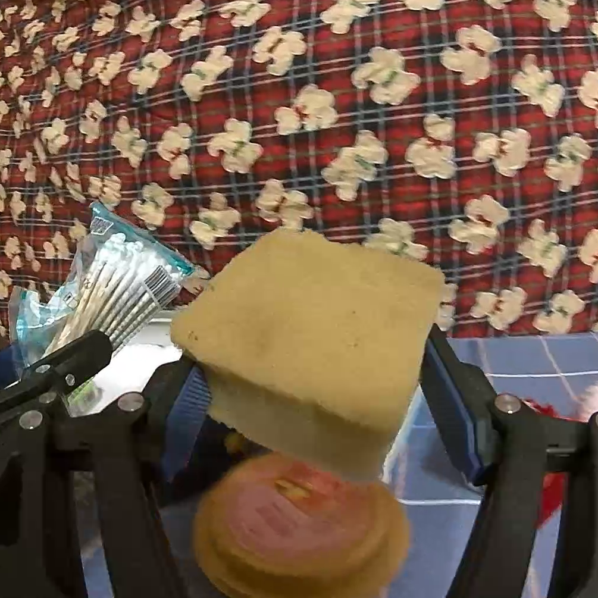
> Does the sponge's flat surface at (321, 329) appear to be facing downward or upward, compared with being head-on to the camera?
Up.
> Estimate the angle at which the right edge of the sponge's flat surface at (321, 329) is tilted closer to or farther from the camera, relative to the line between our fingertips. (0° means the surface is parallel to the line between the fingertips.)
3 degrees closer.
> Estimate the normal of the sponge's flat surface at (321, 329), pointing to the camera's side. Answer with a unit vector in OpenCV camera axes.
(-0.07, -0.64, -0.76)
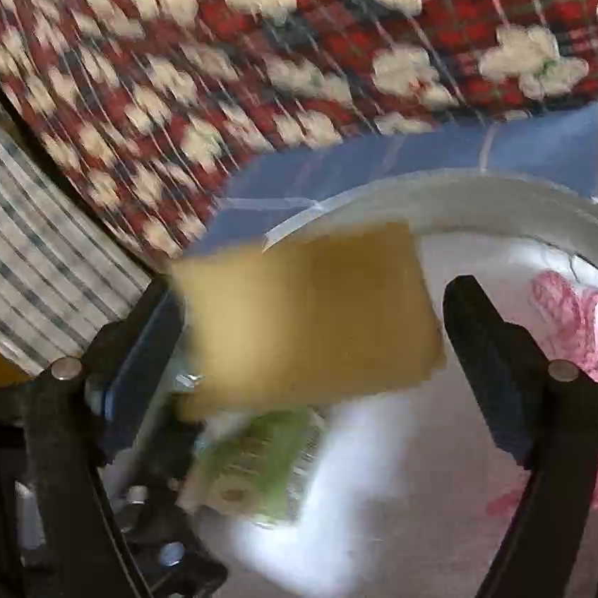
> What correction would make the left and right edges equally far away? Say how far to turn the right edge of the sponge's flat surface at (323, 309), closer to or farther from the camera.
Turn it 3 degrees farther from the camera.
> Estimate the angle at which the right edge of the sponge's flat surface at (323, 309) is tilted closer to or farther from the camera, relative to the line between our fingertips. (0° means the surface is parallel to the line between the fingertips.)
4 degrees closer.
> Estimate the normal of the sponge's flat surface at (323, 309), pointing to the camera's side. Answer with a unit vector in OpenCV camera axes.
(-0.10, -0.39, -0.91)
